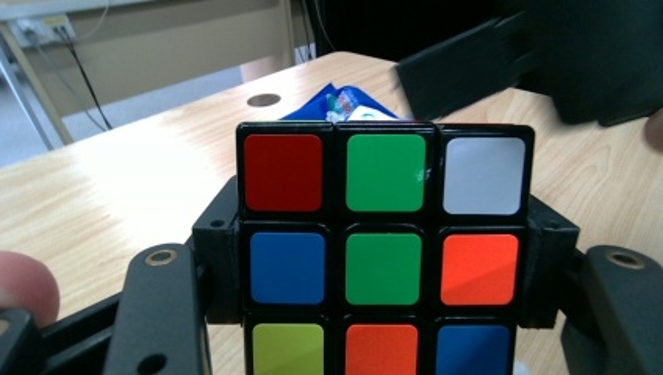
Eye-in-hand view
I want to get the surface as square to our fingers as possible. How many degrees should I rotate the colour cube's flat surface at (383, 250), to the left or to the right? Turn it right by 2°
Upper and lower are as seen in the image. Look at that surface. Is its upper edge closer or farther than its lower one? Closer
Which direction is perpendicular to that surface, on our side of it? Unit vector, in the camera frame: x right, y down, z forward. (-0.04, 0.13, -0.99)
